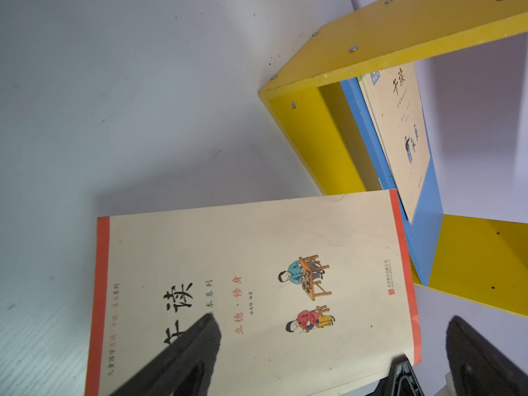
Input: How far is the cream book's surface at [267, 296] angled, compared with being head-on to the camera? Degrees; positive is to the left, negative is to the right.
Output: -3
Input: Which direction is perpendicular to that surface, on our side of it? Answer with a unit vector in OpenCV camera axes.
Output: [0.03, -0.16, -0.99]
